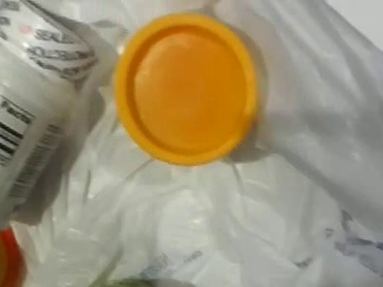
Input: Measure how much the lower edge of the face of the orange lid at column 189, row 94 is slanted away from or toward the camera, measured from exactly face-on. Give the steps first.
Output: Normal (right, down, forward): (-0.16, 0.06, -0.99)
Result: 0°
